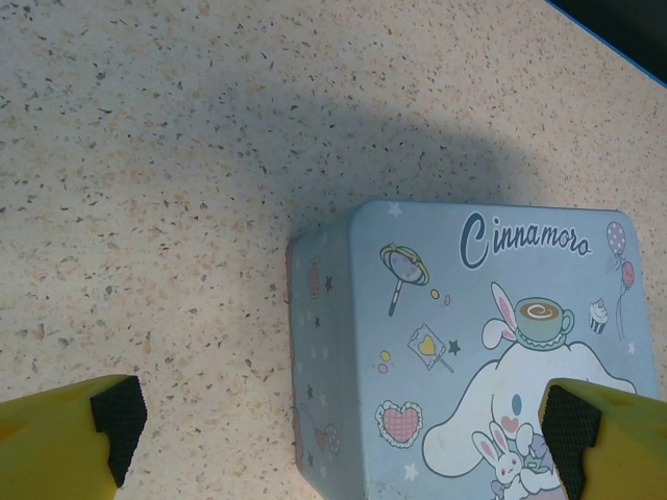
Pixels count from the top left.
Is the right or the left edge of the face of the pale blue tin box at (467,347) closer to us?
left
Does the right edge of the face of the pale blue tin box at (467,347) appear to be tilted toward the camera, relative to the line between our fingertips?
no
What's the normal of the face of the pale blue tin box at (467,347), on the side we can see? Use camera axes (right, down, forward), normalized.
[0.42, -0.12, -0.90]
